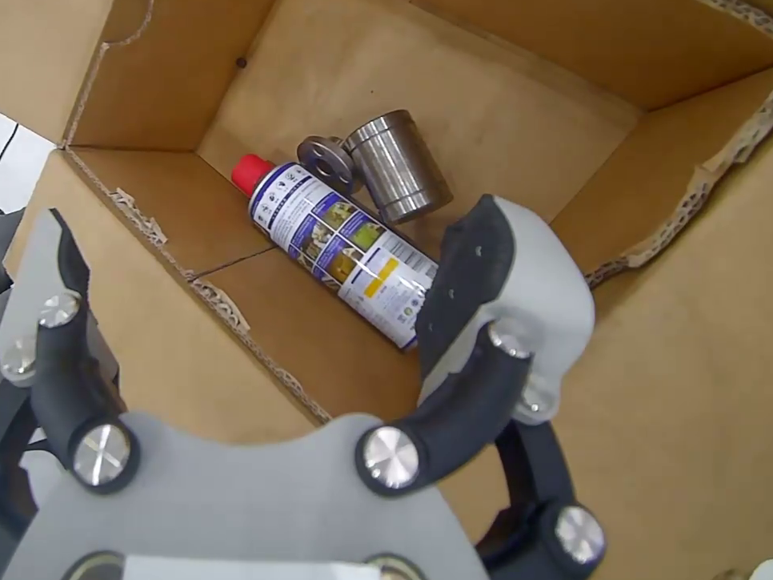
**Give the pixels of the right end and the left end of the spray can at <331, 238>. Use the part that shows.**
<432, 323> and <240, 161>

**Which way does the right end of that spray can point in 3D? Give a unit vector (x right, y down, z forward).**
[0.76, 0.65, 0.00]

